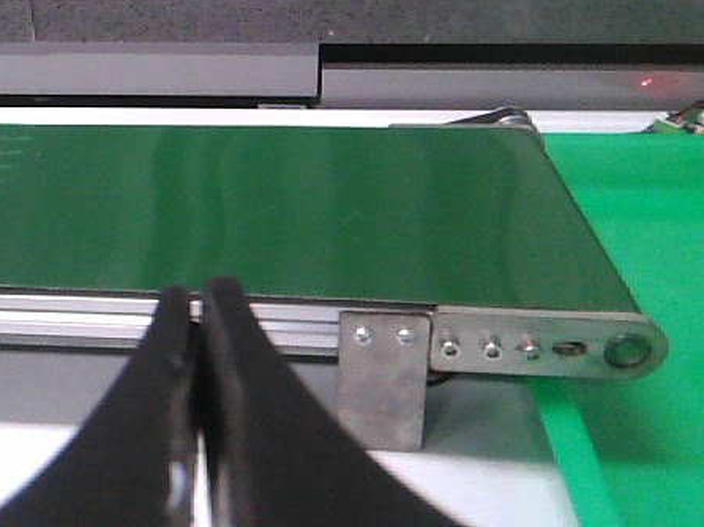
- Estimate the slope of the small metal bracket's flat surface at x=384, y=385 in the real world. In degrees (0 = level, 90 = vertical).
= 87 deg.
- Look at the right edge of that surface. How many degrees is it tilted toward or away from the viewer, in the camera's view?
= Away by 6 deg.
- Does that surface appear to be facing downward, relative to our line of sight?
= Yes.
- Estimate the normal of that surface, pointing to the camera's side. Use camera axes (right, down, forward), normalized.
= x=0.06, y=0.59, z=-0.80
